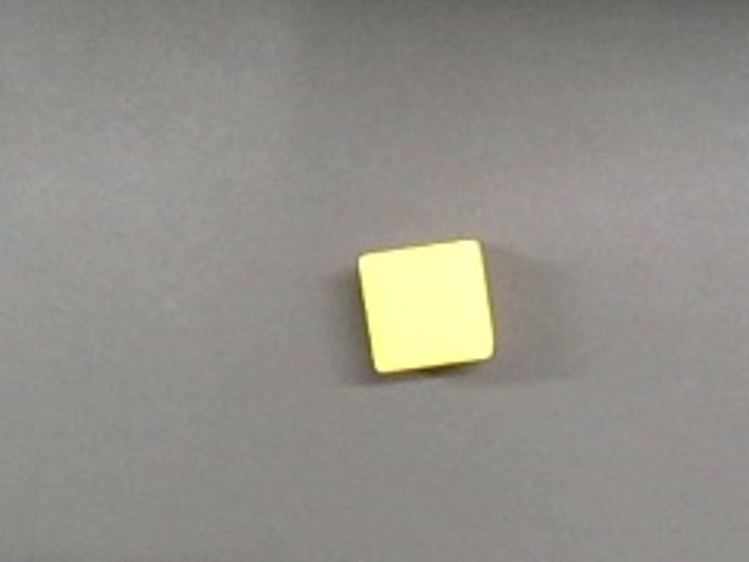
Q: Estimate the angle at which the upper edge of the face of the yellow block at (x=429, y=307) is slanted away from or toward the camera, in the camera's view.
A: Away by 2°.
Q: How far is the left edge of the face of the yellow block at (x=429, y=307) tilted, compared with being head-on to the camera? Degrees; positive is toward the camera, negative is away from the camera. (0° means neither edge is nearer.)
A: -2
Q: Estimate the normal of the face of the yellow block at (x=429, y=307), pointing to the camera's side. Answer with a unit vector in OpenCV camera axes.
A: (-0.08, -0.05, -1.00)
